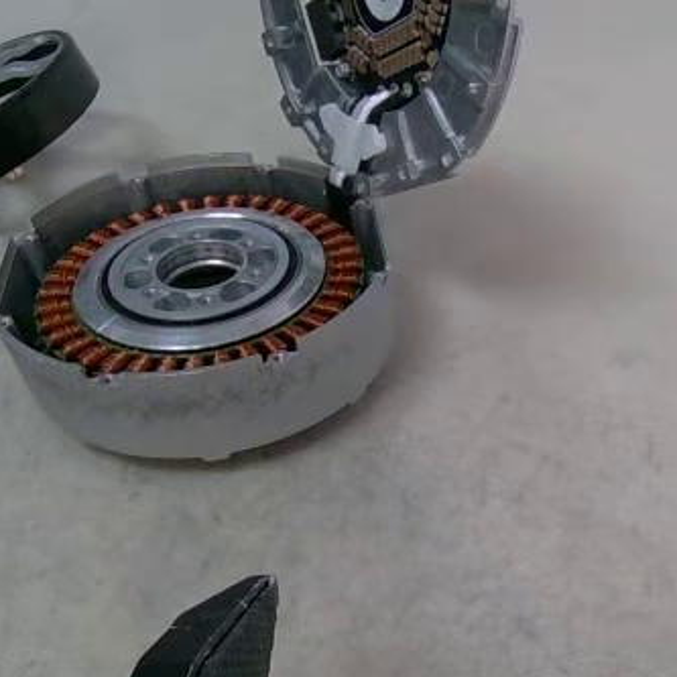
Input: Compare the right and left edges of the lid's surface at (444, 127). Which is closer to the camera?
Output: The right edge
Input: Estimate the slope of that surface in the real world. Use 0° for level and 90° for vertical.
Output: 63 degrees
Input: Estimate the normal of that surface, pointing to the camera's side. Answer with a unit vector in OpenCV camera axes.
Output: (-0.26, 0.19, -0.95)
